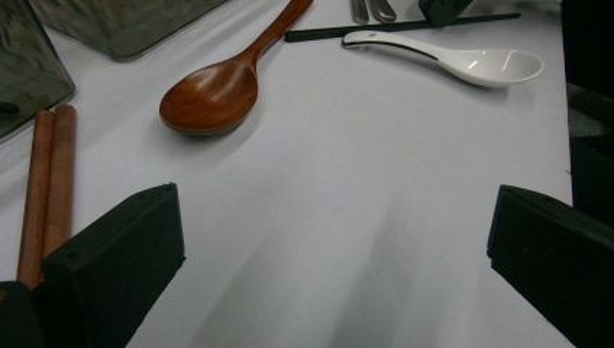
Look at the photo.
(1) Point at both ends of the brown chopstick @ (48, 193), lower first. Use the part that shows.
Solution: (36, 287) and (59, 104)
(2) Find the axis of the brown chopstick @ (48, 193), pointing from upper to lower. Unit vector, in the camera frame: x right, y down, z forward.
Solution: x=0.33, y=0.80, z=-0.51
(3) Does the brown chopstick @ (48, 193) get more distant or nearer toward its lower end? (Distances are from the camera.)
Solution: nearer
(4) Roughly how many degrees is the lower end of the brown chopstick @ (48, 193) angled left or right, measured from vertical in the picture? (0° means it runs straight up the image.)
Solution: 7 degrees left
